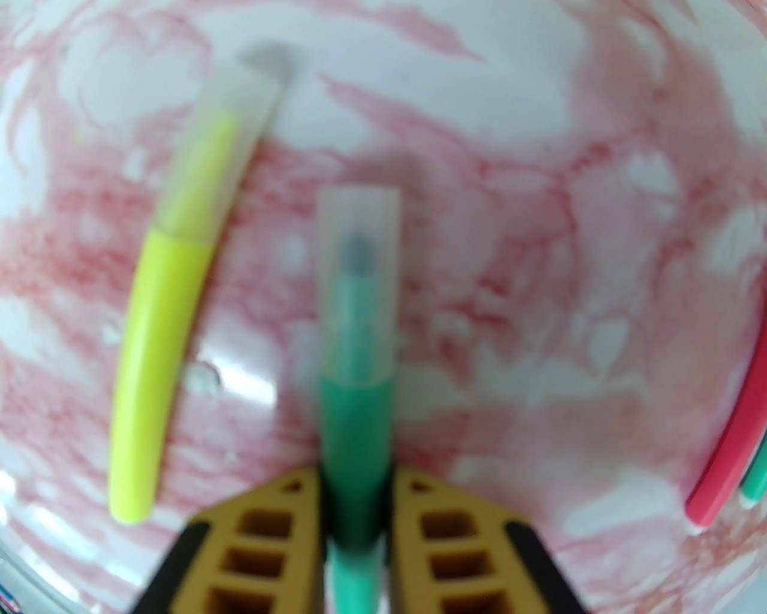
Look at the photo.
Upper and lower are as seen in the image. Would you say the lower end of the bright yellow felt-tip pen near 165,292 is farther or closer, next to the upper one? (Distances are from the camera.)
Farther
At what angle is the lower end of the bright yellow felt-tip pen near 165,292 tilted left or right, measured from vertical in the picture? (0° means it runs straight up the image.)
15° left
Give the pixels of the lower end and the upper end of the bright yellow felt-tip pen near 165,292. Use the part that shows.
130,524 and 250,68
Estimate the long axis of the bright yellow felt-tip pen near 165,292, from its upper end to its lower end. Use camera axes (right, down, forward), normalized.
x=-0.39, y=0.90, z=0.19
